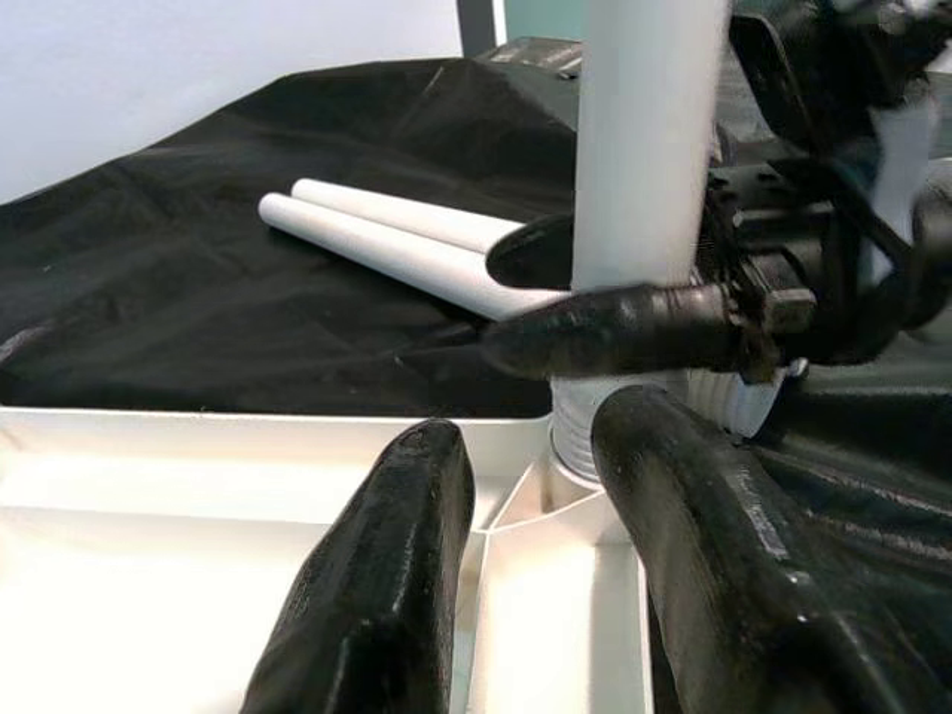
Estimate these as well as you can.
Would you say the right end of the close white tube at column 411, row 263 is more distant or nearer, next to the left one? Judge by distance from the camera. nearer
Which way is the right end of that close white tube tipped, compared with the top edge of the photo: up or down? down
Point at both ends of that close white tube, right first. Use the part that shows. column 550, row 324 and column 262, row 197
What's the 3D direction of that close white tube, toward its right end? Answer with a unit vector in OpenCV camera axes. (0.74, 0.39, -0.55)
